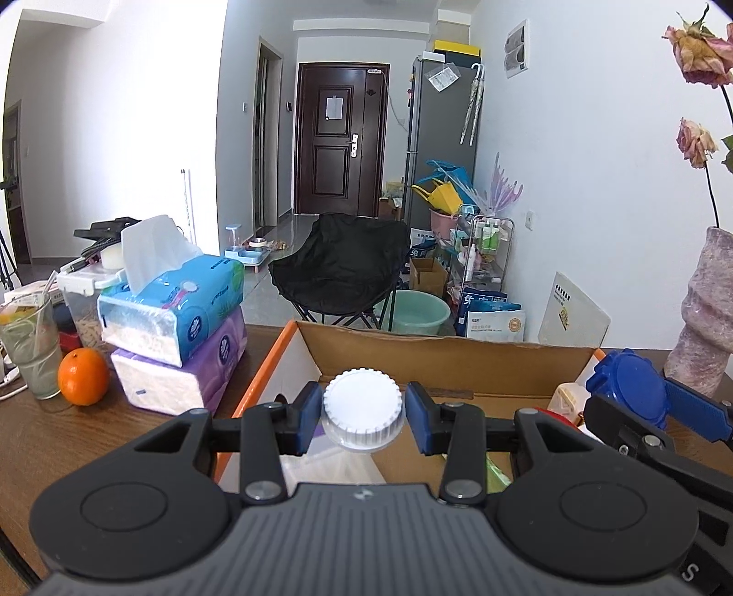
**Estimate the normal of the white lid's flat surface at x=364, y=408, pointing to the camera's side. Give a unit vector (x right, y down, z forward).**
(-0.02, -0.79, -0.61)

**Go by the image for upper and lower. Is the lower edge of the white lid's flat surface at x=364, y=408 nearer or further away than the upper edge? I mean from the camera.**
nearer

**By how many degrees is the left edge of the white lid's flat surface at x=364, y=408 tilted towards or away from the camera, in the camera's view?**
away by 2 deg

